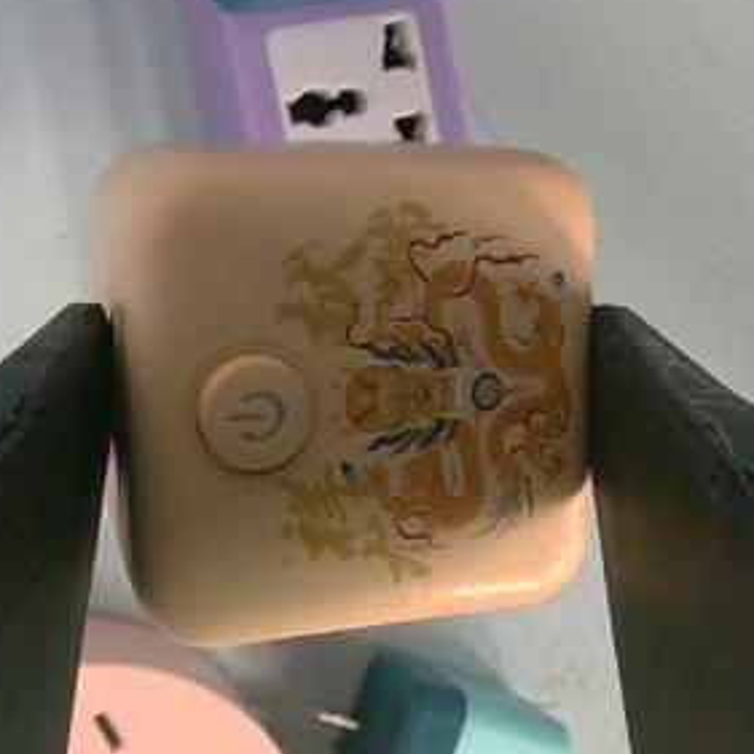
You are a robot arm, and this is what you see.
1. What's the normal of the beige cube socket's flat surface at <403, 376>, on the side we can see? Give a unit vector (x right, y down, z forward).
(0.25, 0.16, -0.95)
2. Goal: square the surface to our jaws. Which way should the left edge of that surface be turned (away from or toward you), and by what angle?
Turn it away from me by 14 degrees.
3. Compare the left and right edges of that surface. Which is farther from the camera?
Right.
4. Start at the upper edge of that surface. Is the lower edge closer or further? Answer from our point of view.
Further.
